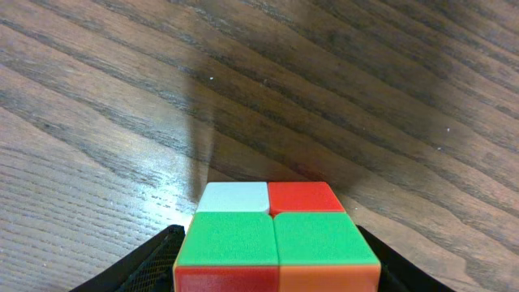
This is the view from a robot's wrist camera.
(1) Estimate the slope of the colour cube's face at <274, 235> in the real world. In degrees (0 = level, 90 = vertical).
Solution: 87 deg
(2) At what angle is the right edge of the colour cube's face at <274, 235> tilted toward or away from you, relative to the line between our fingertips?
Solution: away by 1 deg
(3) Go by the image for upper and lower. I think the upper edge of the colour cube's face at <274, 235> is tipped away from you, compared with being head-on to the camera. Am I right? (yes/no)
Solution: yes
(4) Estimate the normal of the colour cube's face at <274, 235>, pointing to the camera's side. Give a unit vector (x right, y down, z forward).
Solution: [0.02, -0.95, -0.32]
